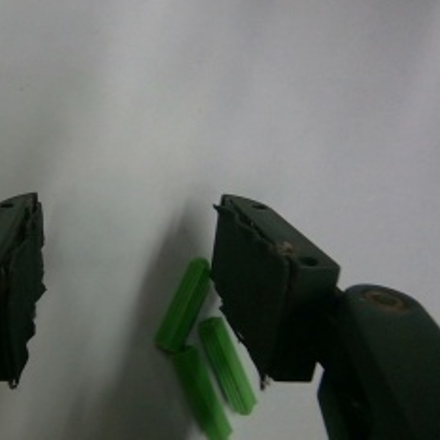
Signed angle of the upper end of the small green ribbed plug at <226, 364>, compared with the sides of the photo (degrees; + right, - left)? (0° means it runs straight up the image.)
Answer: -23
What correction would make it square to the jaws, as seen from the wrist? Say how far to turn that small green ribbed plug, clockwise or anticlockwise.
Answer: turn it clockwise by 25°
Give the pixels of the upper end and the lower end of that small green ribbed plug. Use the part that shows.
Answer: <207, 319> and <247, 414>
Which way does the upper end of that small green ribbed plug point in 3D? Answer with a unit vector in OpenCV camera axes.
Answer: x=-0.40, y=-0.91, z=0.06
